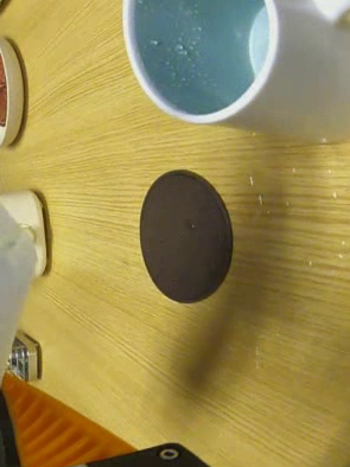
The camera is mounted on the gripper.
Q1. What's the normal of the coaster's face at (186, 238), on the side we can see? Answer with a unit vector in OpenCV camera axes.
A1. (-0.73, 0.07, -0.68)

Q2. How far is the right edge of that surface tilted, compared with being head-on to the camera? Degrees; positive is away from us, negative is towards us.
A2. -46

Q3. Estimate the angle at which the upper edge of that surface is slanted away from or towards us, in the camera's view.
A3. 6 degrees towards

